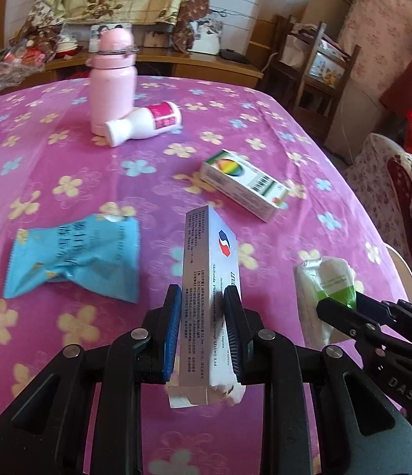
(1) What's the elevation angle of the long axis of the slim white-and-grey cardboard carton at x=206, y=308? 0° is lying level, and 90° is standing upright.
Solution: 4°
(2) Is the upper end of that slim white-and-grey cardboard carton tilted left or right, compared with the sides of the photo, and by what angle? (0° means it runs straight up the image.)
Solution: Right by 3°
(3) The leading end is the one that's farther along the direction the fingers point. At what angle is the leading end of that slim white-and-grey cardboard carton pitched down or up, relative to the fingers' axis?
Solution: Up by 44°
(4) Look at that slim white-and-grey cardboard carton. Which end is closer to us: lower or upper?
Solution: The lower end
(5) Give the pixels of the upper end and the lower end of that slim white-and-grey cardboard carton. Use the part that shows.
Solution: x=211, y=206 and x=200, y=410
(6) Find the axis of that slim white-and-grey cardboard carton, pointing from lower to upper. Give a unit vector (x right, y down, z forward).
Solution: x=0.05, y=-0.85, z=0.52
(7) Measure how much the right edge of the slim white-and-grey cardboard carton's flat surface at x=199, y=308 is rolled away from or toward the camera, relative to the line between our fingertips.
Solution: Toward the camera by 23°
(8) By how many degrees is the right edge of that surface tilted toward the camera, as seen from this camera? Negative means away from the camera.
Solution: 23
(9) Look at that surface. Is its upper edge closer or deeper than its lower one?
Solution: Deeper
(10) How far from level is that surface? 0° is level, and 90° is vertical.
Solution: 34°
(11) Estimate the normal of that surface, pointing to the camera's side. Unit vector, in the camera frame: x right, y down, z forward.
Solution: x=-0.36, y=-0.47, z=-0.81
